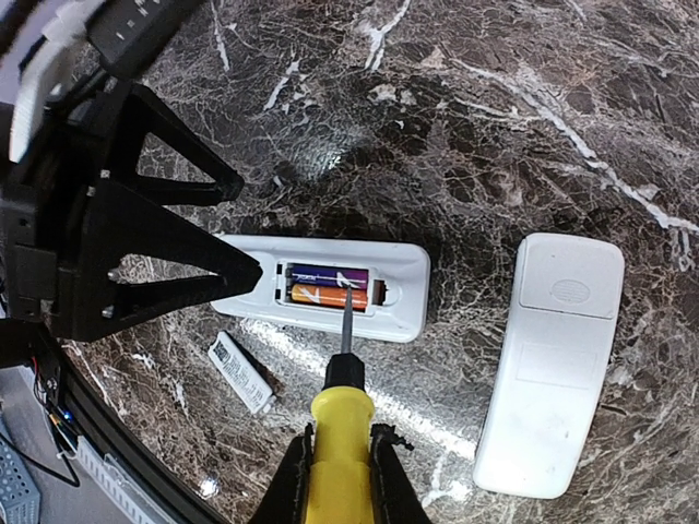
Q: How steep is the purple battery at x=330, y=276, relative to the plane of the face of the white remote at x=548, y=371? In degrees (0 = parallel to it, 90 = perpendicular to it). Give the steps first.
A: Ends: left x=291, y=274; right x=368, y=279
Axis, right to left (right, down, forward): (-0.94, -0.05, 0.34)
Other normal: (-0.36, -0.01, -0.93)
Result: 1 deg
